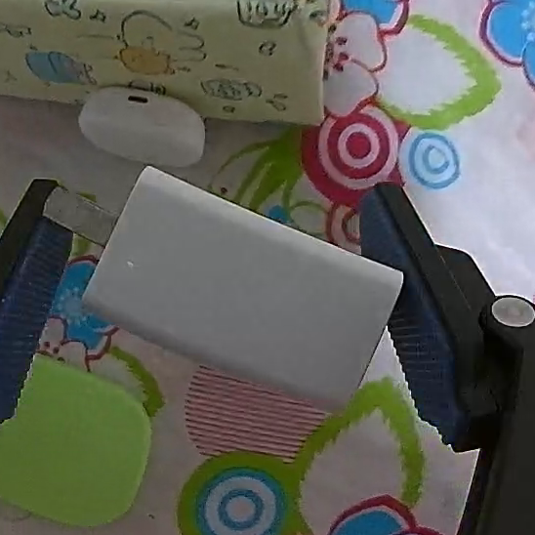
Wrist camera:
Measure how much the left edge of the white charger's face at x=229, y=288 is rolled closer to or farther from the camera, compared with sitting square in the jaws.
1 degree farther
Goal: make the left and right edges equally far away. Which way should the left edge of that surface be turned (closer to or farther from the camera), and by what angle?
Turn it 1 degree farther from the camera
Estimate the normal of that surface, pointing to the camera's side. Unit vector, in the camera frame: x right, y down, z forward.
[0.08, -0.01, -1.00]
